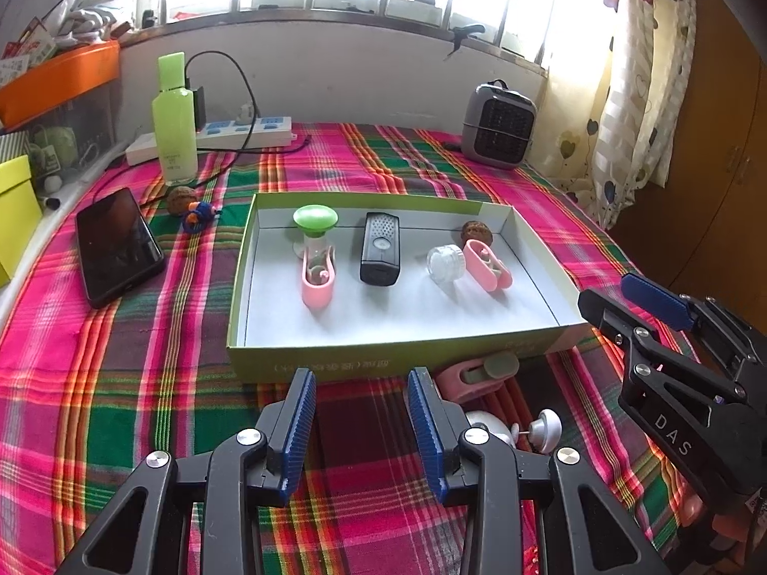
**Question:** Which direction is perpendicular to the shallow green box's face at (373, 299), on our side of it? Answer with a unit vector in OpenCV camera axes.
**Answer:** x=0.18, y=-0.68, z=-0.71

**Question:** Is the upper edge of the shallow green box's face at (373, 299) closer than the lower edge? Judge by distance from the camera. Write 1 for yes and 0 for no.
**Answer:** 0

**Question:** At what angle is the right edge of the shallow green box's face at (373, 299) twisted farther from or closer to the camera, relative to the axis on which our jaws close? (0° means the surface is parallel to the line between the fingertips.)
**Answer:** Farther by 6°.

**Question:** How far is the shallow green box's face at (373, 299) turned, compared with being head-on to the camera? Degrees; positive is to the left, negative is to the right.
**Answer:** -12

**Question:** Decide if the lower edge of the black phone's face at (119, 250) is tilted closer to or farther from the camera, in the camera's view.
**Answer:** Closer.

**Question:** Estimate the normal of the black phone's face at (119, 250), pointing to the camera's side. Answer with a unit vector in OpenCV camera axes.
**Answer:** x=0.21, y=-0.66, z=-0.73

